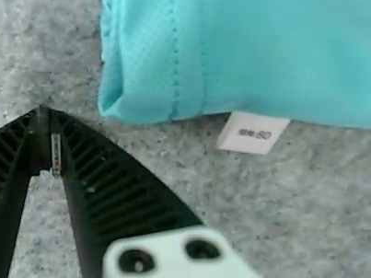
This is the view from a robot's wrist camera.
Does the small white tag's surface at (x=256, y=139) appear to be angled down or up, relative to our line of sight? down
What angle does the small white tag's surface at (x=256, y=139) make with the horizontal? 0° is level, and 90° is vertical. 10°
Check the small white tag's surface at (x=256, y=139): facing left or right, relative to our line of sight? right
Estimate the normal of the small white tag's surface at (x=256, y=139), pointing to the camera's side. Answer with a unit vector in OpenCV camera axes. x=0.25, y=0.67, z=-0.70
